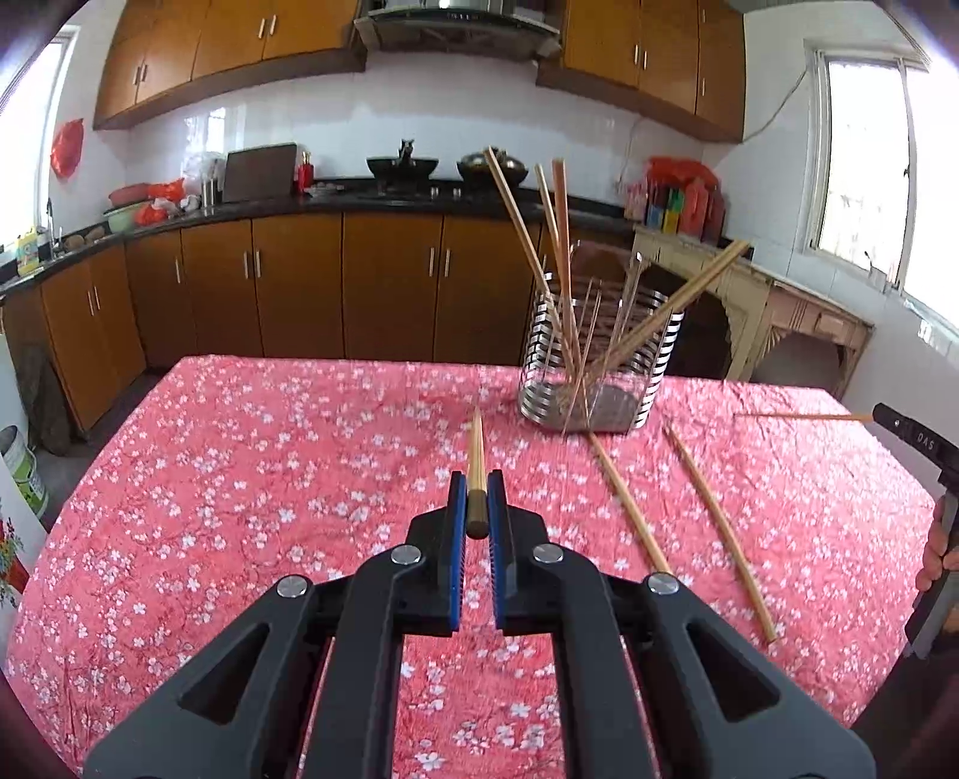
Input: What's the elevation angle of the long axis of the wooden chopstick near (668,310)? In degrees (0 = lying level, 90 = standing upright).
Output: 51°
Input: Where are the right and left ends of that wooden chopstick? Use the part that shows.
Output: (745,239) and (588,379)
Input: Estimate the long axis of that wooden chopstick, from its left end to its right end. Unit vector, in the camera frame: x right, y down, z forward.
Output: (0.71, -0.62, -0.33)
